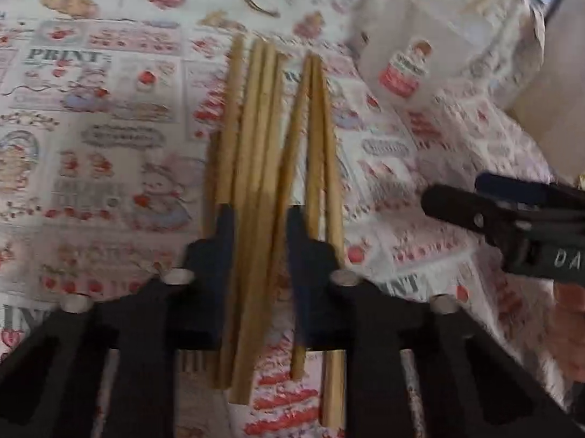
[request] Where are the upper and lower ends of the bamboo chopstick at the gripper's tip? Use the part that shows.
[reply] (280, 63) and (241, 404)
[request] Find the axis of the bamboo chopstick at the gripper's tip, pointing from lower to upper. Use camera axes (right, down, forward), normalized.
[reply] [0.04, -0.86, 0.52]
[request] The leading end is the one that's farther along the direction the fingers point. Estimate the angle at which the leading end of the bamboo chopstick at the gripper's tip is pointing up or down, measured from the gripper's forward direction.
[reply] Up by 28°.
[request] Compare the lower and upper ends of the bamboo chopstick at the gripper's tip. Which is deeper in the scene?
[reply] Upper.
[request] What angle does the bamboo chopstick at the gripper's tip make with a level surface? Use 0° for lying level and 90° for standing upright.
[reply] 1°.
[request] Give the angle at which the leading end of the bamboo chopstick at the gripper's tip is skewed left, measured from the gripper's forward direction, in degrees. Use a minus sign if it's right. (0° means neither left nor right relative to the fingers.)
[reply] -7
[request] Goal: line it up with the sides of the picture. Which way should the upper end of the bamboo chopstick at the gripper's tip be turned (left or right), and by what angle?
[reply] Turn it left by 7°.
